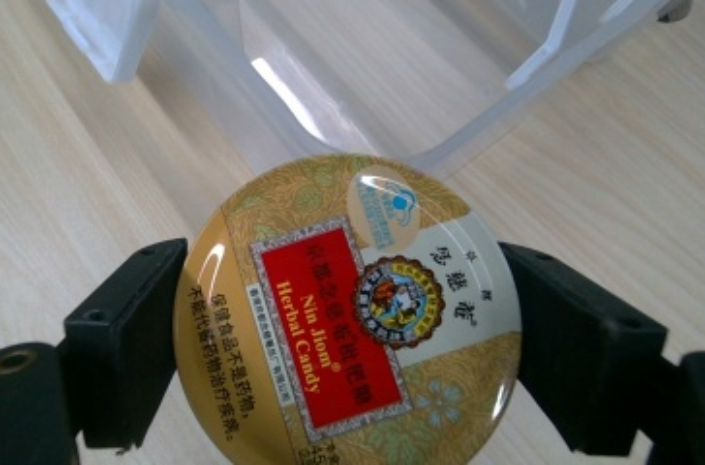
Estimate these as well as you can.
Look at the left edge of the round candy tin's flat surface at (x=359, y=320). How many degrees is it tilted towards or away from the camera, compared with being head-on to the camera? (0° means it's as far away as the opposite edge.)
towards by 8°
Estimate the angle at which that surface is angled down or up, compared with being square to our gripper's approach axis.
up by 28°
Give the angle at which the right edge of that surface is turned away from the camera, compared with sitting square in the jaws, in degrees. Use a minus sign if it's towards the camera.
-1
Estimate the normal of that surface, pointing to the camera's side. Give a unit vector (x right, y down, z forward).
(0.12, -0.17, -0.98)
